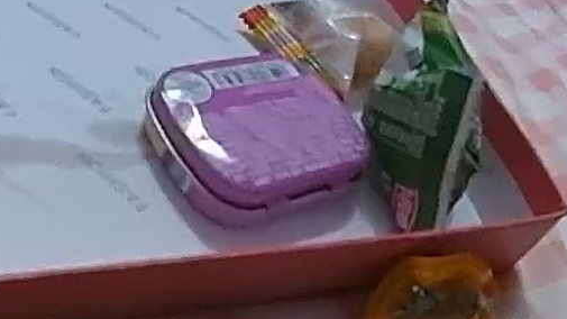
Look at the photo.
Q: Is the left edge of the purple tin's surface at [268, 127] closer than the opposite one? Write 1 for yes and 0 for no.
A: 1
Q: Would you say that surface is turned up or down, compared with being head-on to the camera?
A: up
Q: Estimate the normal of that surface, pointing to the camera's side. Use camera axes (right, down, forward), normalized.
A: [0.41, -0.62, -0.67]
